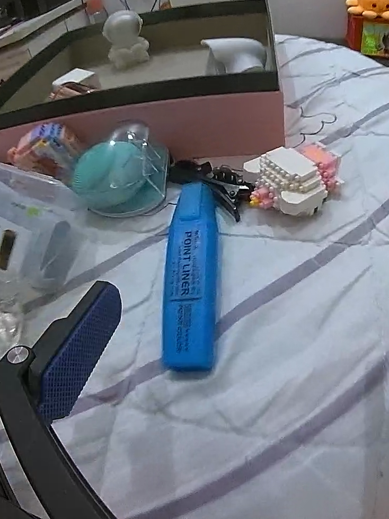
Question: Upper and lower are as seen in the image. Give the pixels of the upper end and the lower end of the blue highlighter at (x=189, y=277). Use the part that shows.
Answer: (x=197, y=181) and (x=185, y=372)

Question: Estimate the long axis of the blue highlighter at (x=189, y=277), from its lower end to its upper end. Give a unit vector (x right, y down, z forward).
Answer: (0.06, -0.84, 0.53)

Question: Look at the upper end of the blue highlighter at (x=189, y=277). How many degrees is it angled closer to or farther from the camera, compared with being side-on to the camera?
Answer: 32 degrees farther from the camera.

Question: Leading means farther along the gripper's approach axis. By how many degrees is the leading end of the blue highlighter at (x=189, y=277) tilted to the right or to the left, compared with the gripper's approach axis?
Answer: 3 degrees to the left.

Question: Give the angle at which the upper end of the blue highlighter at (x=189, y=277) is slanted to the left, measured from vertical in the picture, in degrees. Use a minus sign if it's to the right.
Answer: -4

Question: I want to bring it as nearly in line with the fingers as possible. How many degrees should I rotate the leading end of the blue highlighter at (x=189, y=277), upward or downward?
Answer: Turn it 31 degrees downward.

